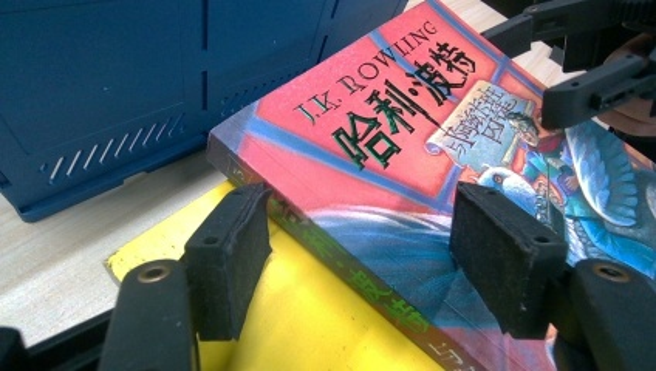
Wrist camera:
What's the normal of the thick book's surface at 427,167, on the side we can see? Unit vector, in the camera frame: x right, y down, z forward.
x=0.25, y=-0.46, z=-0.85
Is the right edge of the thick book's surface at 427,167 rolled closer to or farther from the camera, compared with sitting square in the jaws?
Farther.
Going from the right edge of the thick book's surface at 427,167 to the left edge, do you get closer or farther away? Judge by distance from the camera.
Closer.
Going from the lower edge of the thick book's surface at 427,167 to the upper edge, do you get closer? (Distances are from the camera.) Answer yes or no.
No.
